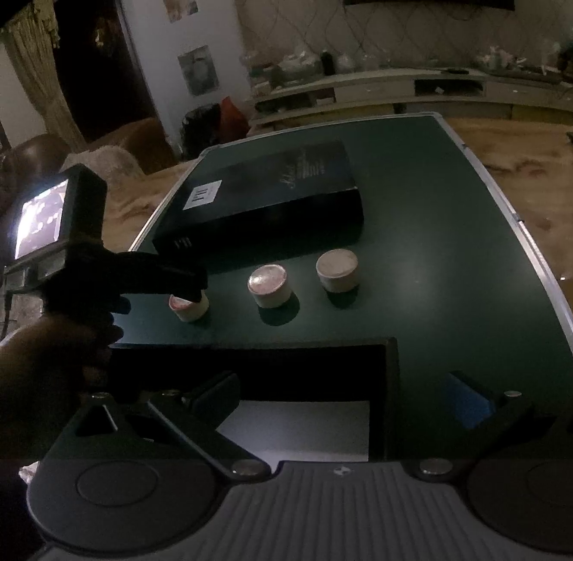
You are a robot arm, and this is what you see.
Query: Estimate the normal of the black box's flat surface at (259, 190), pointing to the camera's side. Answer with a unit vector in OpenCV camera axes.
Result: (-0.27, -0.68, -0.68)
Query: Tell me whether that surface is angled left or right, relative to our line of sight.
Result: left
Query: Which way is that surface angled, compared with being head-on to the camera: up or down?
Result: up
